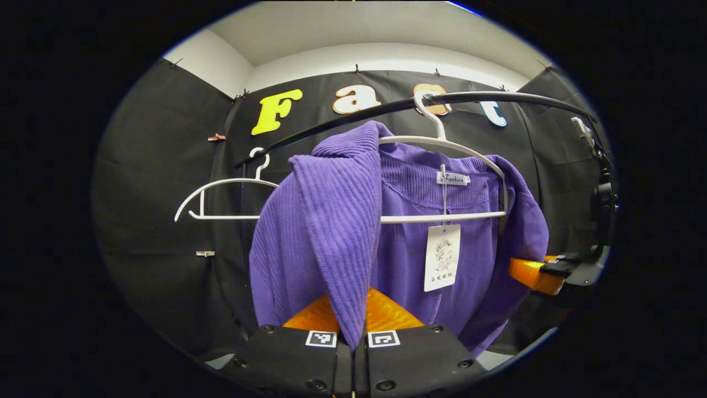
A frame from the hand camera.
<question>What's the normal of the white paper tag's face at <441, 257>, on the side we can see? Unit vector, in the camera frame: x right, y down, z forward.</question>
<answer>x=0.09, y=-0.11, z=-0.99</answer>
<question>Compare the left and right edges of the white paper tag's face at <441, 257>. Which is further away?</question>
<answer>right</answer>
